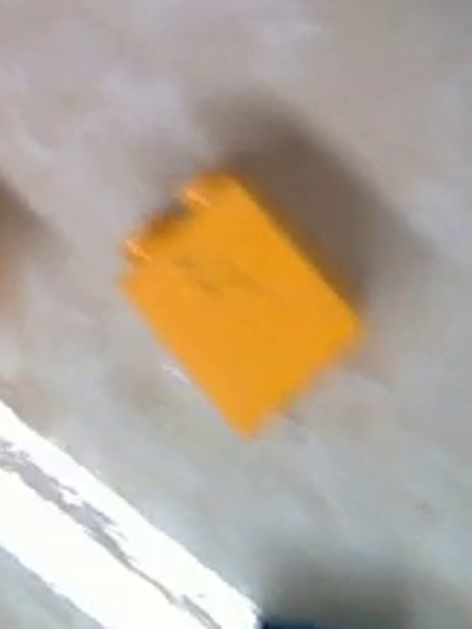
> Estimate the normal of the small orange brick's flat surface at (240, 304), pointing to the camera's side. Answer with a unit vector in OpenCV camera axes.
x=-0.10, y=0.19, z=-0.98
